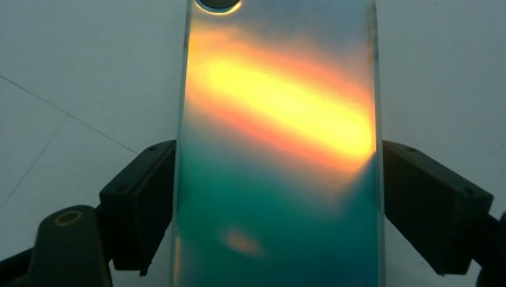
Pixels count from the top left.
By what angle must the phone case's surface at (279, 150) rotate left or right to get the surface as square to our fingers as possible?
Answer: Turn it 1 degree left.
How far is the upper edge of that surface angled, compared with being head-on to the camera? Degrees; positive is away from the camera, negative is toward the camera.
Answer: 5
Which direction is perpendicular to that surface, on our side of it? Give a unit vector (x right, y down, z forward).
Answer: (0.02, -0.12, -0.99)
